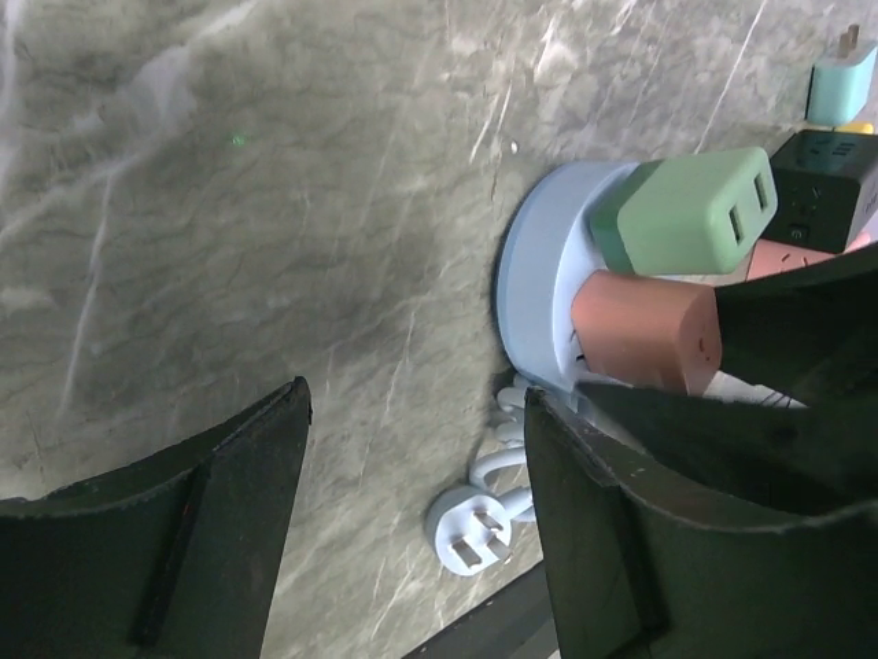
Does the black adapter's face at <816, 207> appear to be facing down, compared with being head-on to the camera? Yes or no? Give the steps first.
Normal (right, down, forward): (-0.72, 0.57, -0.40)
Result: yes
